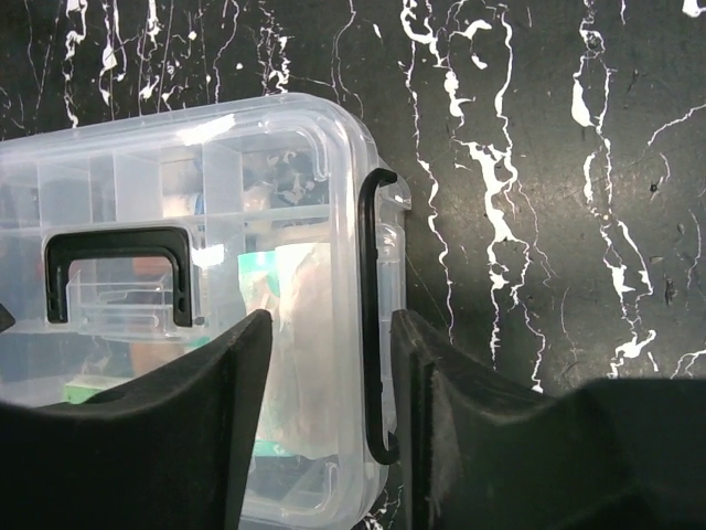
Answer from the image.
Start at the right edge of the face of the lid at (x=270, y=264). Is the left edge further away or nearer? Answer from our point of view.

Further away

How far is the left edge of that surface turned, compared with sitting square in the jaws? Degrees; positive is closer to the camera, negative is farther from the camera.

-18

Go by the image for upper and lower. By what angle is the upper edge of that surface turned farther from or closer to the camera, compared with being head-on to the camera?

4° closer

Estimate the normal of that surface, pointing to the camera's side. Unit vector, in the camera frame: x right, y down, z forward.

(-0.29, 0.06, -0.96)

